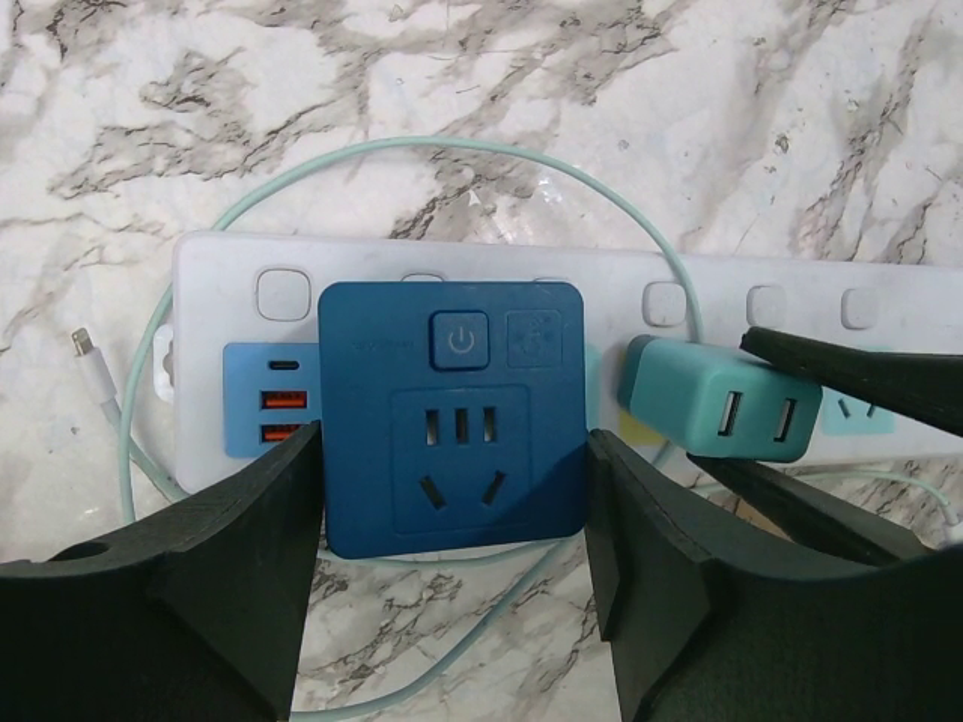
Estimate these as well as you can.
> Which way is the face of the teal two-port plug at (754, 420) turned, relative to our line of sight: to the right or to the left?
Right.
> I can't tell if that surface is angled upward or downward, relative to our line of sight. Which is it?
Down.
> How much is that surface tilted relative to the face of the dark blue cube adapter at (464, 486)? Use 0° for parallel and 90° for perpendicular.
12 deg.
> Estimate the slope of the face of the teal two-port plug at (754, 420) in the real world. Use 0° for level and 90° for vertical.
12 deg.
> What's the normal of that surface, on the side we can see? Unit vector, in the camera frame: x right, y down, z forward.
[0.18, 0.22, -0.96]
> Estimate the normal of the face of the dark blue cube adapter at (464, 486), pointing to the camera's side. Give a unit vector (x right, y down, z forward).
[0.22, 0.01, -0.98]
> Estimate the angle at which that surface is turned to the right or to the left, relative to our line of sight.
Right by 11 deg.
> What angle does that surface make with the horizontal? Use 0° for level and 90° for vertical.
1 deg.
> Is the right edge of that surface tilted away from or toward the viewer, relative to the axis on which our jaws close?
Away.
